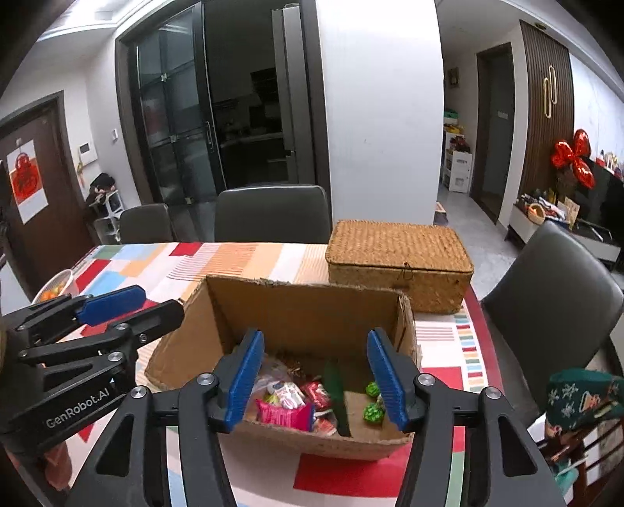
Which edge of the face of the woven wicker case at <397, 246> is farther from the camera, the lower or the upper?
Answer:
upper
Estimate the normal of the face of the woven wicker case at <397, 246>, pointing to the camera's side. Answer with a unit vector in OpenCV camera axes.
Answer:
x=-0.09, y=-0.83, z=-0.55
